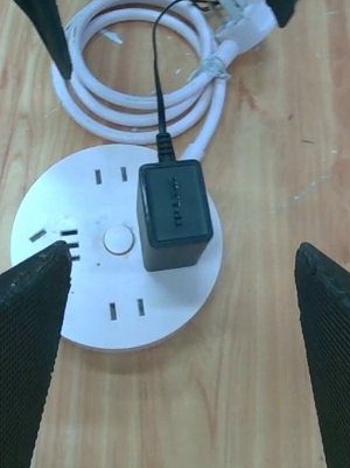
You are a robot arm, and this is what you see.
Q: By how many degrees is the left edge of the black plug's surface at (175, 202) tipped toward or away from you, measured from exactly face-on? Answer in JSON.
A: {"direction": "toward", "degrees": 4}
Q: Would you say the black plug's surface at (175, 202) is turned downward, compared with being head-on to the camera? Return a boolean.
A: False
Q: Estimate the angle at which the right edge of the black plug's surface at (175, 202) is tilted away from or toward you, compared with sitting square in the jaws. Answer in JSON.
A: {"direction": "away", "degrees": 7}
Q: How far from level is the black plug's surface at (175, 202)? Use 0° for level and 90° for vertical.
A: 1°.
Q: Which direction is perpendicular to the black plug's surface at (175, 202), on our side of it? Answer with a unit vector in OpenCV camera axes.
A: [0.07, -0.26, -0.96]
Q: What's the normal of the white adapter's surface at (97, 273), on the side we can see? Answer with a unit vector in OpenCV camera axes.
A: [0.08, -0.26, -0.96]
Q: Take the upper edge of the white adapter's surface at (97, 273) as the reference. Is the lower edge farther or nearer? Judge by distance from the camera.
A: Nearer.
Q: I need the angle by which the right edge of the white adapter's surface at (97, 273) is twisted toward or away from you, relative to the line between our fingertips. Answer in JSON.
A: {"direction": "away", "degrees": 8}
